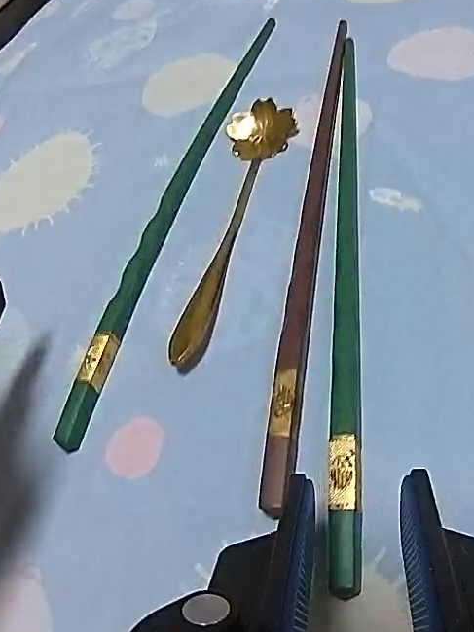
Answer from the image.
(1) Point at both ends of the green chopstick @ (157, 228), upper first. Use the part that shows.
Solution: (274, 18) and (62, 449)
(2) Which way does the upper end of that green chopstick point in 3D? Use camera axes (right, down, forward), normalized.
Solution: [0.28, -0.82, 0.51]
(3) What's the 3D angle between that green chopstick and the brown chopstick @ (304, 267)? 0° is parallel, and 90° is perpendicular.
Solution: 7 degrees
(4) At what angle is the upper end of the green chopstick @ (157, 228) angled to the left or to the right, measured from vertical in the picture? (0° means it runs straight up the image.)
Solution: 26 degrees right
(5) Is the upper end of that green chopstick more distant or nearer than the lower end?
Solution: more distant
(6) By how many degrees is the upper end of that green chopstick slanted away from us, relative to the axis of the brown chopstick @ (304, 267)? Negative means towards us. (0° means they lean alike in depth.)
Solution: -5
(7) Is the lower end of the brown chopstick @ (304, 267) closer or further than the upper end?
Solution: closer
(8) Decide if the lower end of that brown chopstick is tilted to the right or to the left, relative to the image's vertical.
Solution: left
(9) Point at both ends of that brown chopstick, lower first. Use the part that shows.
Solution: (272, 517) and (343, 20)
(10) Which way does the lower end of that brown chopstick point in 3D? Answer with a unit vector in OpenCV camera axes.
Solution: [-0.17, 0.81, -0.56]
